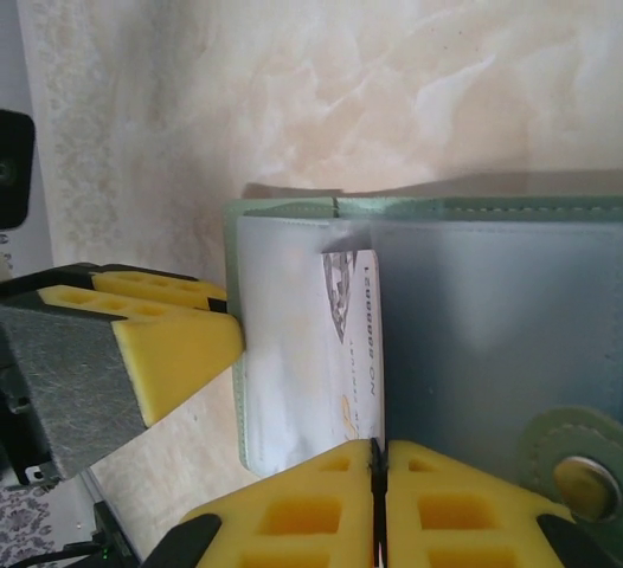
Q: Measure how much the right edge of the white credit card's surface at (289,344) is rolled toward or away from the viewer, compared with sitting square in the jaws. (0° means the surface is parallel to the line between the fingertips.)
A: toward the viewer by 50°
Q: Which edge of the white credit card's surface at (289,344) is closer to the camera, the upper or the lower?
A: the upper edge
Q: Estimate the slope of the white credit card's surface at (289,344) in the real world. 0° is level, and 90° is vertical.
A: 2°
